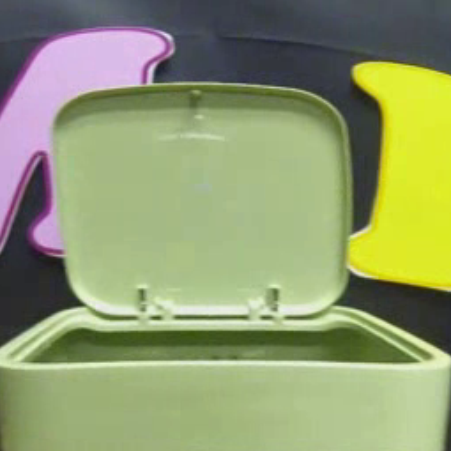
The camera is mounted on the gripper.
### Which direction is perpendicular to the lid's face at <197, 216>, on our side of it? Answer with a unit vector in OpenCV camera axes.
(0.06, -0.02, -1.00)

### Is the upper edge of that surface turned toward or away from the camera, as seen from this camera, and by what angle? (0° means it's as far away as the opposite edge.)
away from the camera by 2°

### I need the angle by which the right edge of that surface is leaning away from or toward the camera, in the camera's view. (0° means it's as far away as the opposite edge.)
away from the camera by 1°

